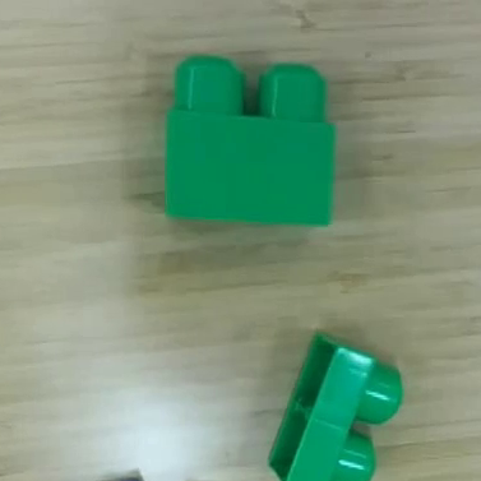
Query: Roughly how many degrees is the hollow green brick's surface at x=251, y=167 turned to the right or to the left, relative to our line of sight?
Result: right by 3°
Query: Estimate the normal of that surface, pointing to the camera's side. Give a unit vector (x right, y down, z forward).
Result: (0.04, 0.09, -0.99)
